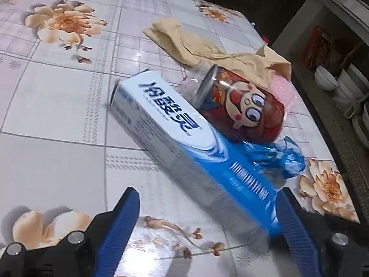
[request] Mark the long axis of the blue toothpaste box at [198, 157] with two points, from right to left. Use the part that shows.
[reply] [279, 232] and [119, 80]
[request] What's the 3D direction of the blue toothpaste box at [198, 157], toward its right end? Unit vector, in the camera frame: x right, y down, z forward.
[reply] [0.72, 0.69, -0.11]
